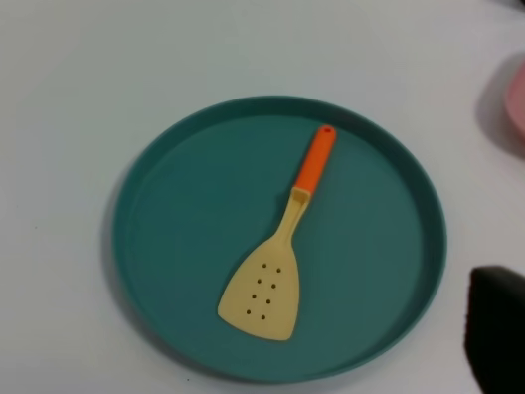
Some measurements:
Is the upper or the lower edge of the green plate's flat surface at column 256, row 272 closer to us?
The lower edge
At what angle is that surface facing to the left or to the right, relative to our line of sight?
1° to the right
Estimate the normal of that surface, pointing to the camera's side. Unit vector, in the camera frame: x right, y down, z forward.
[0.02, -0.60, -0.80]
